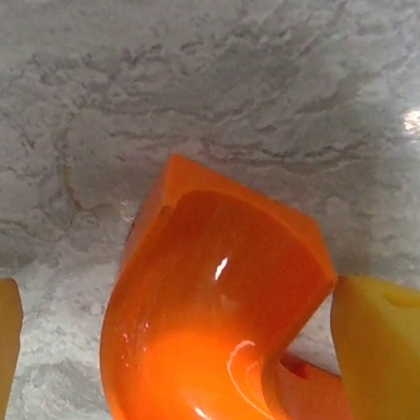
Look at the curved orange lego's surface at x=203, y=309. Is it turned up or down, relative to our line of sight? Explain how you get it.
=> Normal (right, down, forward): [0.07, 0.36, -0.93]
Result: down
